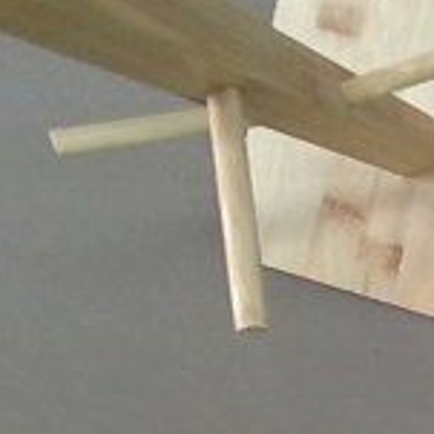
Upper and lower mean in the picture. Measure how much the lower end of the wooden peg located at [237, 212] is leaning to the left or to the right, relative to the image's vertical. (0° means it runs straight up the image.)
7 degrees right
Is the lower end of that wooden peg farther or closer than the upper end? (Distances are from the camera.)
Closer
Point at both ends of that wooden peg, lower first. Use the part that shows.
[252, 329] and [223, 90]
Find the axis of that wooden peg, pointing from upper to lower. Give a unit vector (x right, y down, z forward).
x=0.05, y=0.88, z=-0.46
